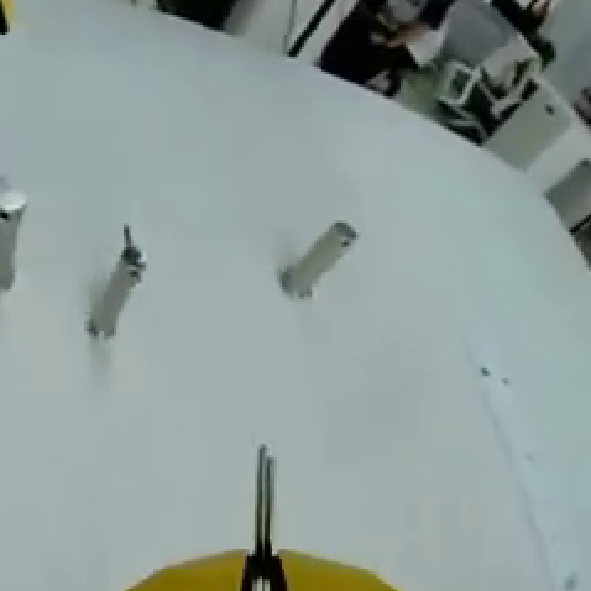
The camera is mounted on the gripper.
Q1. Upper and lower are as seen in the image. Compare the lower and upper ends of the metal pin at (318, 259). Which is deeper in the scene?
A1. Lower

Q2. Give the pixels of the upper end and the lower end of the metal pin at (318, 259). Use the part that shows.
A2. (350, 227) and (286, 291)

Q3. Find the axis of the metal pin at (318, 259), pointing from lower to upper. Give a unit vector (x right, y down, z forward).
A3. (0.58, -0.56, -0.59)

